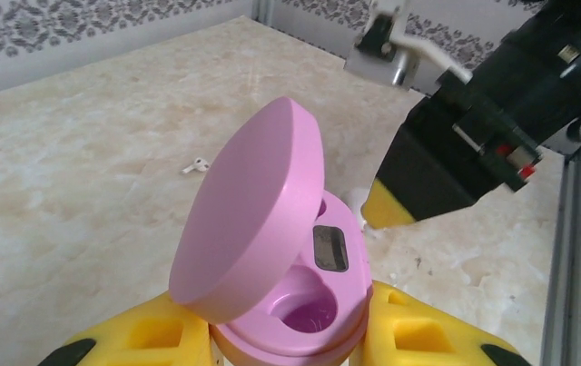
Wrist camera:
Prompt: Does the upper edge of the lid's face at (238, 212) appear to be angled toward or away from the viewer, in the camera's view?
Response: Away from the viewer.

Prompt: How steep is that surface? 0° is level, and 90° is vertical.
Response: 57 deg.

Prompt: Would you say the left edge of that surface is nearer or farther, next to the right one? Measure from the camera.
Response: Farther.

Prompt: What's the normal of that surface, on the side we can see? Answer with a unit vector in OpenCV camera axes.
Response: x=-0.73, y=-0.53, z=-0.43

